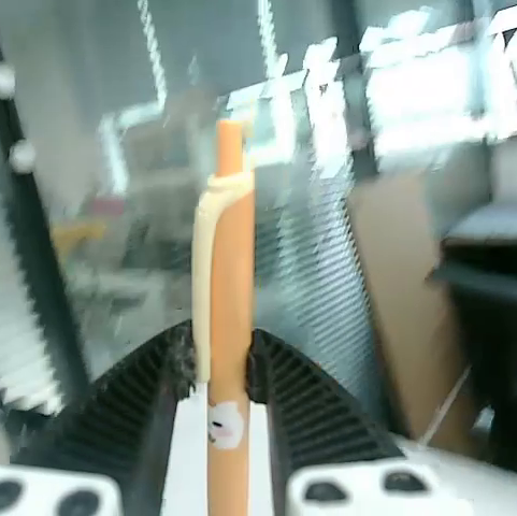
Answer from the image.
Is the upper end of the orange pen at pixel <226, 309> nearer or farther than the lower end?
Nearer

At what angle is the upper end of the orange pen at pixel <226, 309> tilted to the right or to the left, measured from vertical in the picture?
0°

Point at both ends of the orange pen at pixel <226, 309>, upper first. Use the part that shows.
<226, 120> and <226, 515>

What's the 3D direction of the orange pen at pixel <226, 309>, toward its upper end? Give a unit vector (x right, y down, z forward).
[0.01, -0.99, -0.17]

